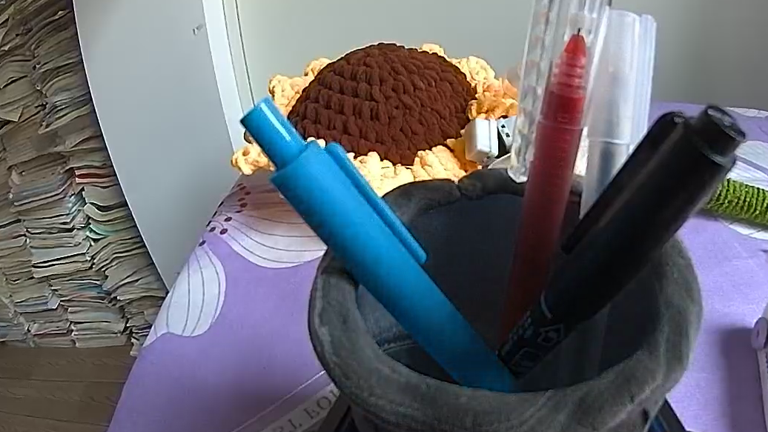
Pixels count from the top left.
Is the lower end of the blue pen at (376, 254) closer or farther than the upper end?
Farther
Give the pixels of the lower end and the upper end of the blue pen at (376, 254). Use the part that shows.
(506, 397) and (256, 105)
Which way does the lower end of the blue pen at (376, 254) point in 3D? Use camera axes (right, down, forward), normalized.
x=0.61, y=0.74, z=0.29
